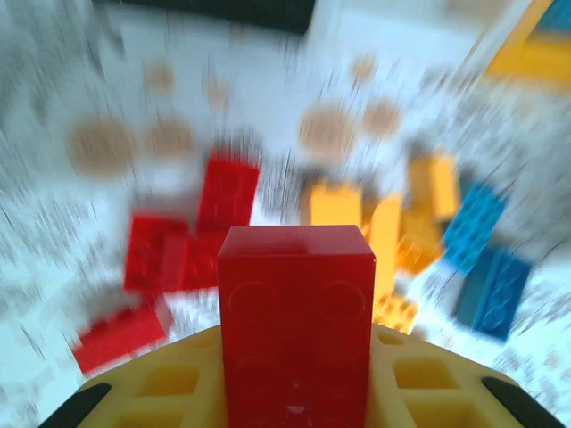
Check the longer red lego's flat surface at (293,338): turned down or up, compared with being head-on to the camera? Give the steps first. Normal (right, down, forward): (0.00, 0.19, -0.98)
Result: Down.
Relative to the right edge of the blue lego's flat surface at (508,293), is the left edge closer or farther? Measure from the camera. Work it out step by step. Normal (right, down, forward): (0.13, 0.01, -0.99)
Result: Closer.
